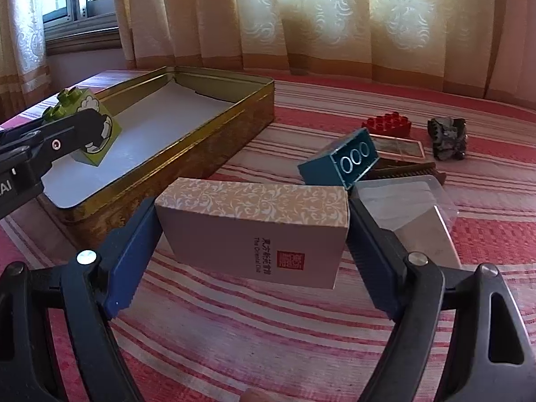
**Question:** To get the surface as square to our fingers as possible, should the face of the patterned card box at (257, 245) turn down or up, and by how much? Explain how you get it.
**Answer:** Normal (right, down, forward): (-0.19, 0.59, -0.78)
Fingers: (-0.06, -0.50, 0.86)
Result: Turn it 8° up.

